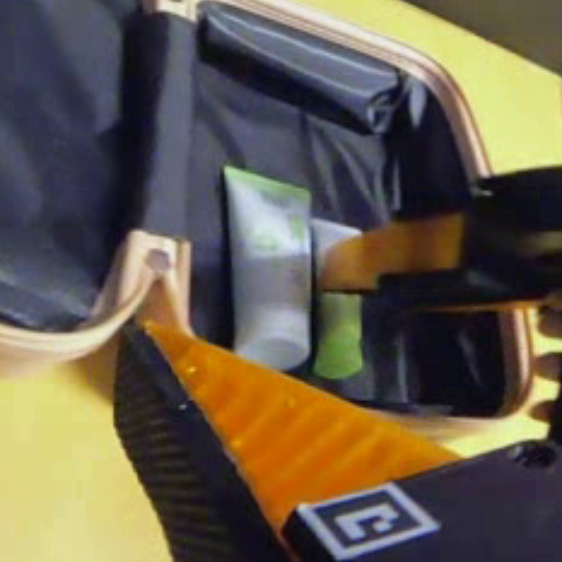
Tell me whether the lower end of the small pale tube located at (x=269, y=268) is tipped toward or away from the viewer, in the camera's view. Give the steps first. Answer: Ends: lower (x=273, y=372); upper (x=260, y=165)
Axis, upper to lower (right, down, forward): [0.08, 0.80, -0.59]
Result: Toward.
